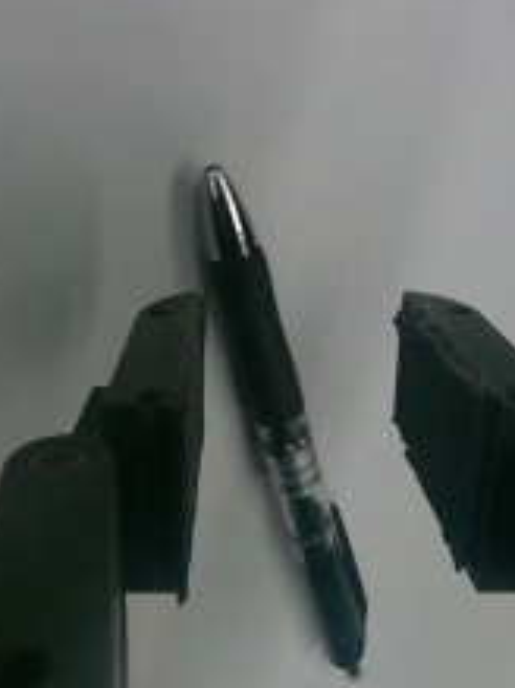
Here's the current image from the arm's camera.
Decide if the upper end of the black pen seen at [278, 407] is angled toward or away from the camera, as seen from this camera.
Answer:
Toward
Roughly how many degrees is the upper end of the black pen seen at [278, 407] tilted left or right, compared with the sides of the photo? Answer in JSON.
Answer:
{"direction": "left", "degrees": 17}
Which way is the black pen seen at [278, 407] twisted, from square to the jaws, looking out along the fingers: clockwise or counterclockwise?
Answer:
Counterclockwise
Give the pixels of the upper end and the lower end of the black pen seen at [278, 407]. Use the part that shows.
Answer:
[206, 168] and [359, 673]
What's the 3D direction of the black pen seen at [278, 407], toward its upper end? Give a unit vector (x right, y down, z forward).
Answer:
[-0.25, -0.81, -0.53]
